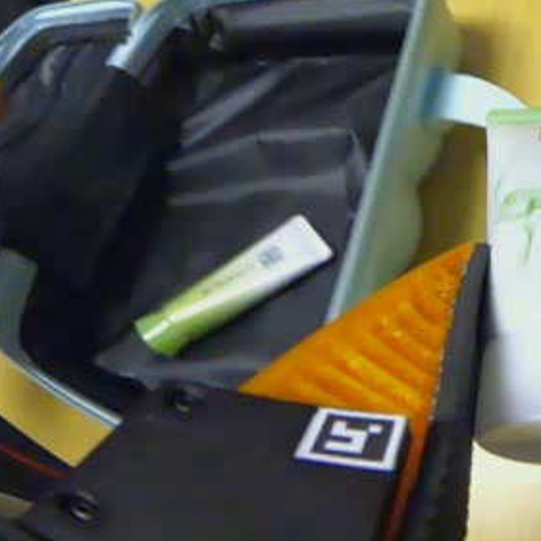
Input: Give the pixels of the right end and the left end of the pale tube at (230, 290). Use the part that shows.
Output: (316, 232) and (147, 345)
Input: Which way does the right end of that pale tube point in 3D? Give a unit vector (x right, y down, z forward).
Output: [0.77, -0.61, -0.16]
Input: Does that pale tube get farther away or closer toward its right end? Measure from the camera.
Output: closer
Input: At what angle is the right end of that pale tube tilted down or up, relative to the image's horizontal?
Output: up by 34 degrees
